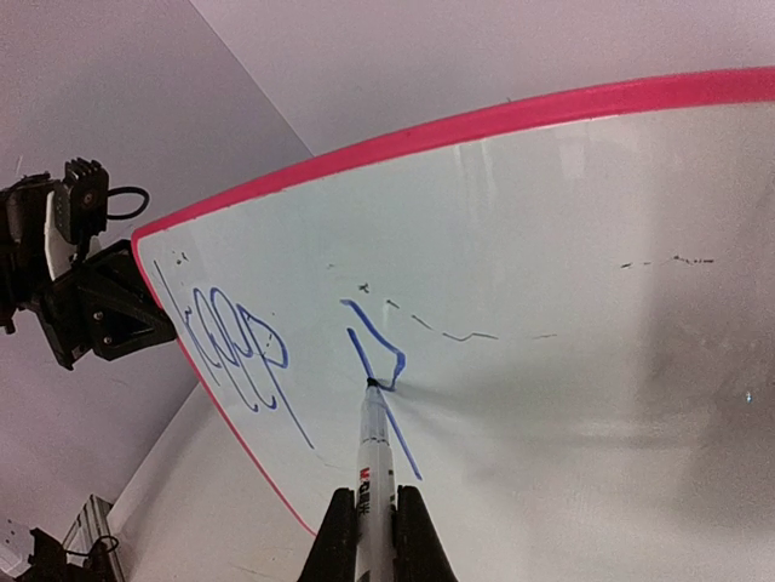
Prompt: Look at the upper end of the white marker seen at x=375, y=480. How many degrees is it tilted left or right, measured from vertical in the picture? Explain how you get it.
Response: Ends: upper x=374, y=378; lower x=376, y=581
Result: 0°

